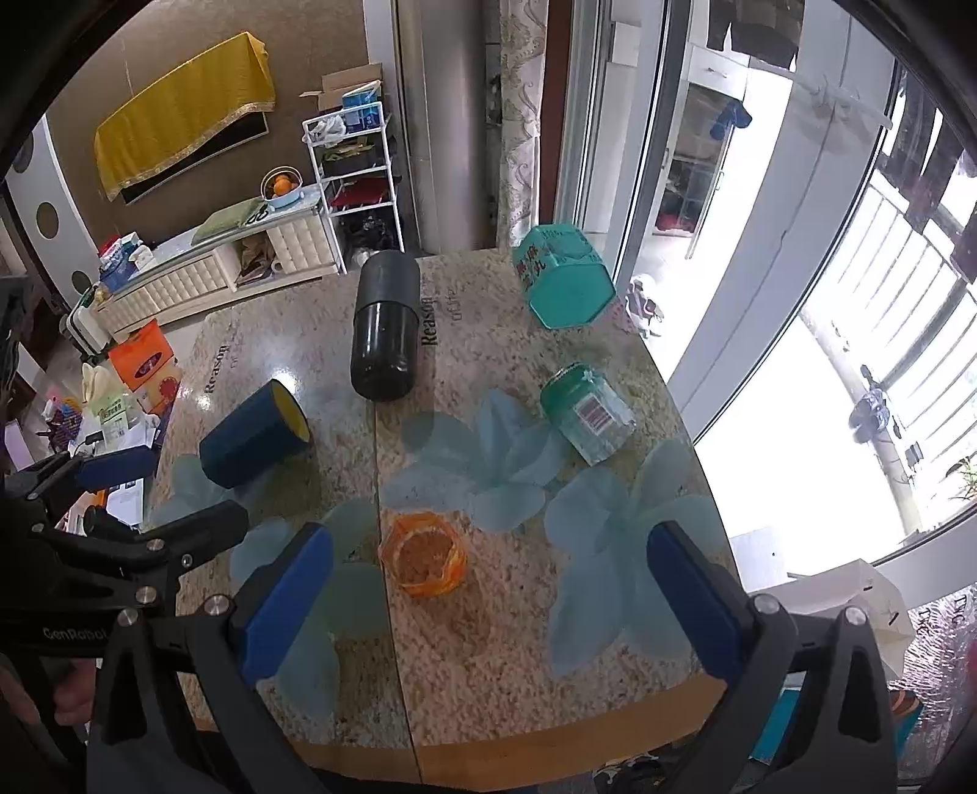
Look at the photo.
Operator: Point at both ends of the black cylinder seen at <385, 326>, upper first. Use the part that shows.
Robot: <391, 250> and <383, 401>
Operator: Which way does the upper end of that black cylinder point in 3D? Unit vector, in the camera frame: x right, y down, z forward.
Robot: x=-0.10, y=-0.90, z=0.42
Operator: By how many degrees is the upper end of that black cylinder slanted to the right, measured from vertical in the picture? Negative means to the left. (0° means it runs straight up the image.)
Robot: 3
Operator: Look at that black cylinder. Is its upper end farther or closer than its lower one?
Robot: Farther.
